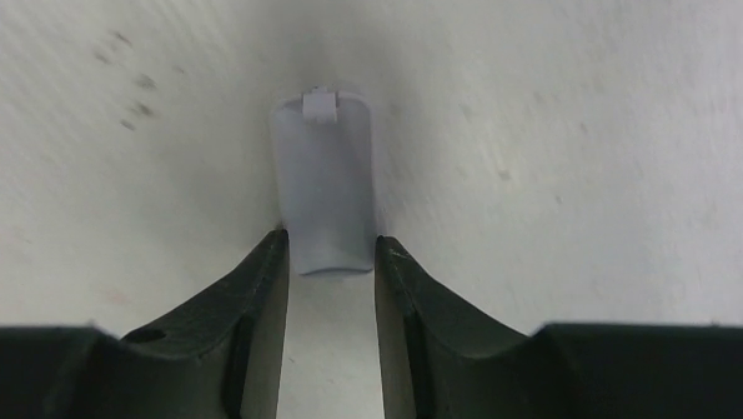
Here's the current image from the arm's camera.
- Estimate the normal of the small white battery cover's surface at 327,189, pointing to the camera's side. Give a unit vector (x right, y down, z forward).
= [0.12, 0.56, -0.82]
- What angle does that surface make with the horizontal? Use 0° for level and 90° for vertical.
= 1 degree
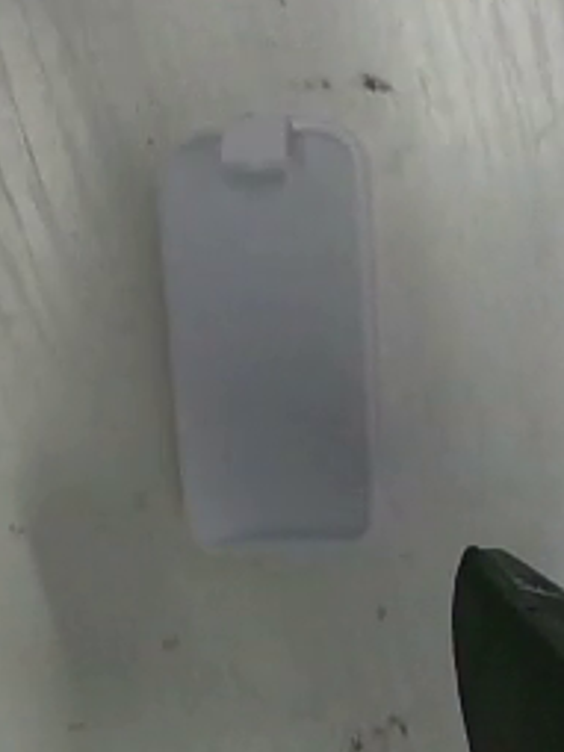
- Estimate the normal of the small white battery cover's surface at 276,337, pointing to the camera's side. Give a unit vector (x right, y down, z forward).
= [-0.04, 0.26, -0.96]
